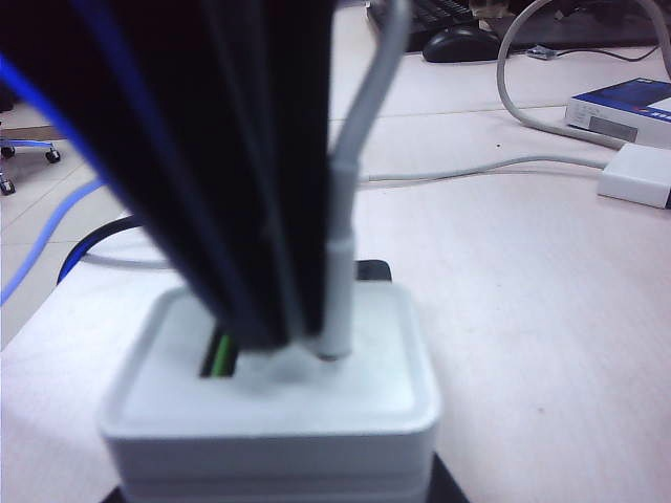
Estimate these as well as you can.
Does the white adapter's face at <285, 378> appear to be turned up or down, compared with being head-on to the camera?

up

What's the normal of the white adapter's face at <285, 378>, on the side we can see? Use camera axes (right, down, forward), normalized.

[0.01, -0.80, -0.60]

